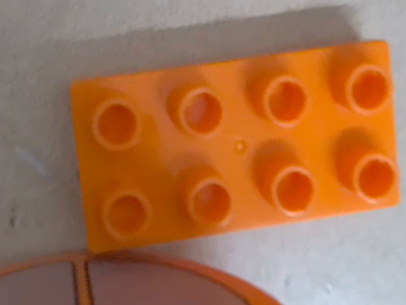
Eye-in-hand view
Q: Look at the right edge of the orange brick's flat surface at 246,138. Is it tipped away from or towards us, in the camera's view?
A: away from us
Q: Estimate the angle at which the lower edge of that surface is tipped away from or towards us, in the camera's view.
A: away from us by 8 degrees
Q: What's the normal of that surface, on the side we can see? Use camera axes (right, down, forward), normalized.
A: (0.25, 0.16, -0.96)
